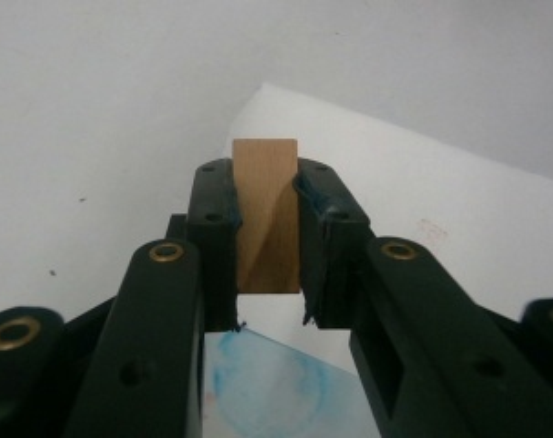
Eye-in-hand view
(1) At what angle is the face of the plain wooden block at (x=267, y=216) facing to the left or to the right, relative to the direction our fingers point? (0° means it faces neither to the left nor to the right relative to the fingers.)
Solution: 2 deg to the right
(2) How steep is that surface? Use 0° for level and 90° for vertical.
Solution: 17 deg
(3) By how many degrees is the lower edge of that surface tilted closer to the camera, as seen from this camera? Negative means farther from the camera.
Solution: -3
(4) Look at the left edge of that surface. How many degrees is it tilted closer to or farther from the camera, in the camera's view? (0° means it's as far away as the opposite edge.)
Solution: 6 deg closer to the camera
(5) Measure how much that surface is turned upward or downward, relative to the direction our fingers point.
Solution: 14 deg upward
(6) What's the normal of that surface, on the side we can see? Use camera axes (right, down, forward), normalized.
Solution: x=0.12, y=0.06, z=-0.99
